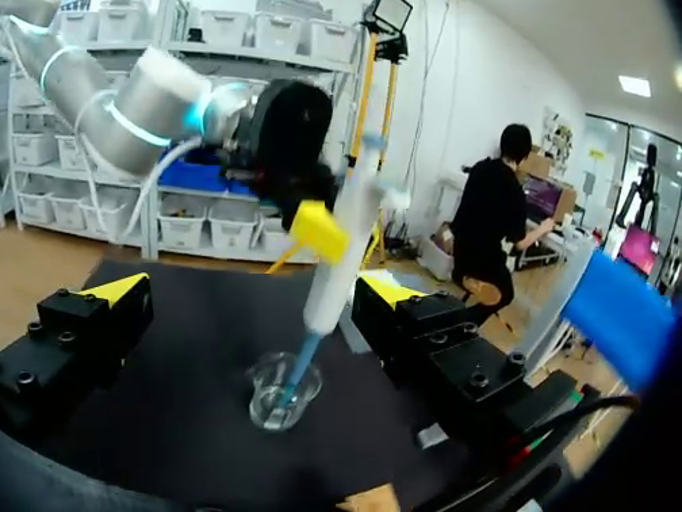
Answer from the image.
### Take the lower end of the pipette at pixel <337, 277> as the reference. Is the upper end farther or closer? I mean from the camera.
Closer

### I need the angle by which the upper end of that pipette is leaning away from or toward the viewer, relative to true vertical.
0 deg

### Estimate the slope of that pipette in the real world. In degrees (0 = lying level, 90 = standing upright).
88 deg

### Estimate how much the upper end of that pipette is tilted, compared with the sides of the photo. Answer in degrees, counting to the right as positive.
20

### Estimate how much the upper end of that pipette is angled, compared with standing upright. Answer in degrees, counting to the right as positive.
2

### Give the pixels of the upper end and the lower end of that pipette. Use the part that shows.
<377, 138> and <280, 407>

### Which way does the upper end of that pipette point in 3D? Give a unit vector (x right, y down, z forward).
[0.26, -0.84, -0.48]

